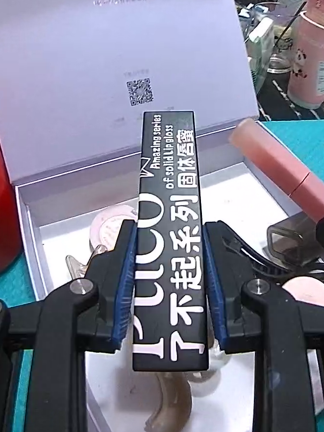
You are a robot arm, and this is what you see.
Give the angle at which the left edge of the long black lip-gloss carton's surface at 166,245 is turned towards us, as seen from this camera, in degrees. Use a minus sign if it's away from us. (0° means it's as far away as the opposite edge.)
-1
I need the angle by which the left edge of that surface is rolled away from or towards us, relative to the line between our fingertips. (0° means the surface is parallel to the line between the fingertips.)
Away by 2 degrees
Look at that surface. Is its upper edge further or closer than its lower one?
Further
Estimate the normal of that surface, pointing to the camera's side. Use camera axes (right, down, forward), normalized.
x=-0.03, y=-0.45, z=-0.89
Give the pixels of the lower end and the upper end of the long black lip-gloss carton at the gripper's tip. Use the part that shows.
168,372 and 169,111
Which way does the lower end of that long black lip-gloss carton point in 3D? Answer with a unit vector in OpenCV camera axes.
x=-0.02, y=0.89, z=-0.45
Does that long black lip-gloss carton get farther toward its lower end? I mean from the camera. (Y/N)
N
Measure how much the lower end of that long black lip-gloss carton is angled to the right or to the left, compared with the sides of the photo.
0 degrees
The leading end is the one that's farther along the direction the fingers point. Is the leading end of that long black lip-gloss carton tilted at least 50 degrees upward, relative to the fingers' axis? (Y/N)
N
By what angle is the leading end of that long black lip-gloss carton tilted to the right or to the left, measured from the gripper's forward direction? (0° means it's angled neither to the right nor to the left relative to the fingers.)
Right by 1 degree
